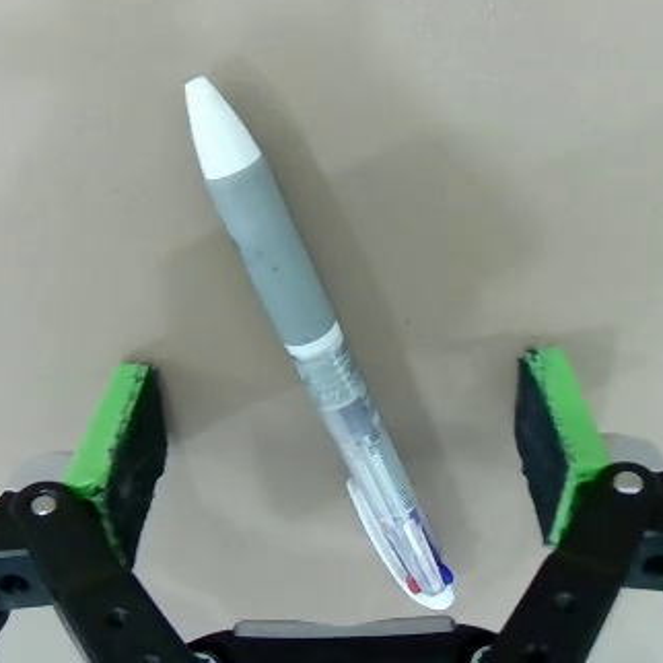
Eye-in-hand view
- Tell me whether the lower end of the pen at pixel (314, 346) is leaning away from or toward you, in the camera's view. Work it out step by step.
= Ends: lower (439, 610); upper (195, 78)
Axis, upper to lower (right, down, forward): (0.34, 0.78, 0.53)
Result: Away from me
